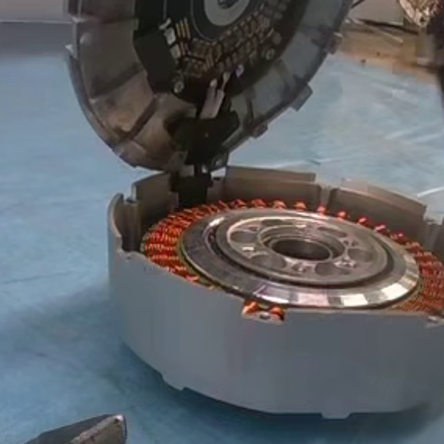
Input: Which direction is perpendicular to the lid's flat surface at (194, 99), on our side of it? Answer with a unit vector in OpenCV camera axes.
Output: [0.70, 0.39, -0.60]
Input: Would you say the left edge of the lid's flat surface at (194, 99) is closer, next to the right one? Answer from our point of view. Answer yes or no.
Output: yes
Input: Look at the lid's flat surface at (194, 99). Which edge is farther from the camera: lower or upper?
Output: the lower edge
